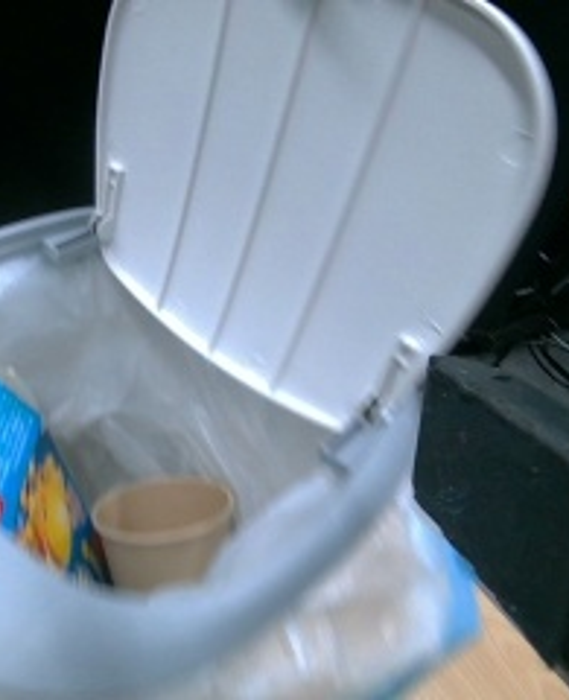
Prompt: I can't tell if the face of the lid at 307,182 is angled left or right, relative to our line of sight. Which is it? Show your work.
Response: Normal (right, down, forward): x=-0.55, y=0.32, z=-0.77
Result: Left.

